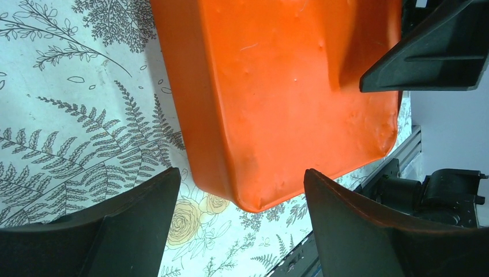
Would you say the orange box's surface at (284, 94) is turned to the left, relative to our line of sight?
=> no
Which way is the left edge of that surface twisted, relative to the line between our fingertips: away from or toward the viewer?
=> toward
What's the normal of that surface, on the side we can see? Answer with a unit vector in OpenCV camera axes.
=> (0.51, 0.10, -0.85)
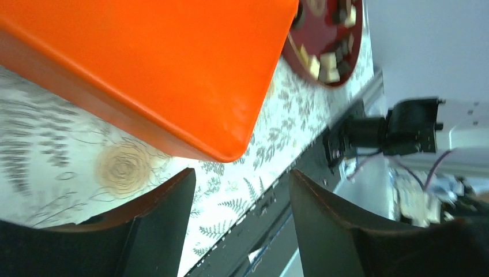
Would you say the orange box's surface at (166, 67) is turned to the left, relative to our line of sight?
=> no
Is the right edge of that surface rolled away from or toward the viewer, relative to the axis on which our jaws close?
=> away
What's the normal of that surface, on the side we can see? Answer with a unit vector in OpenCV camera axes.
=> (0.73, 0.01, -0.68)
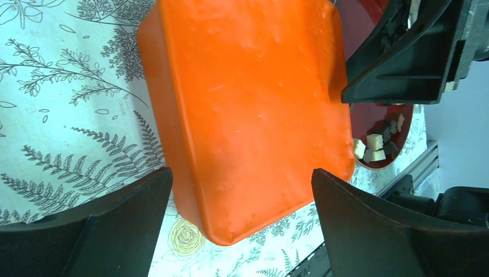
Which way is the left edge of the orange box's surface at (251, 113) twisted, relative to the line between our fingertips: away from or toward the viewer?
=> toward
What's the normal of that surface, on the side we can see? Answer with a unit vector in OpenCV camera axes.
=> (0.59, 0.00, -0.80)
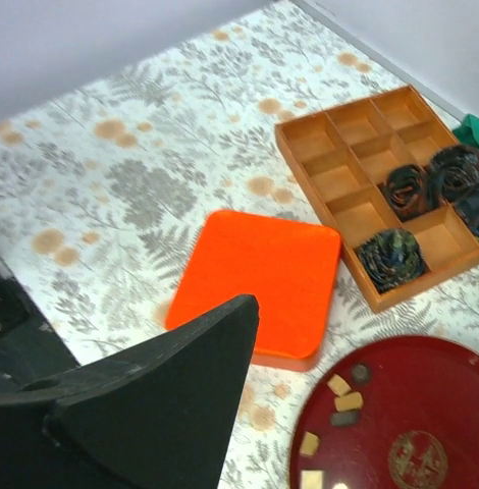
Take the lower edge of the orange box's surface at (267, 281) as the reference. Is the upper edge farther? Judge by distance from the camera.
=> yes
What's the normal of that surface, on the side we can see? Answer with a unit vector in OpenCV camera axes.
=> (-0.17, -0.51, -0.84)
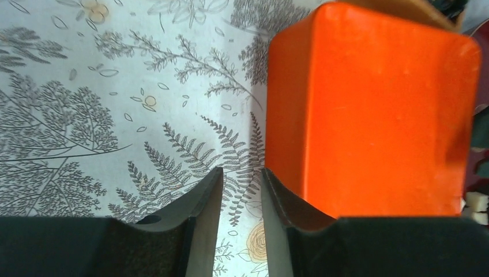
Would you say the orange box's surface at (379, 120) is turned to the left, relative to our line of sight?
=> no
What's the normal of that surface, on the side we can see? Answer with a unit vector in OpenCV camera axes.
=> (0.38, 0.08, -0.92)
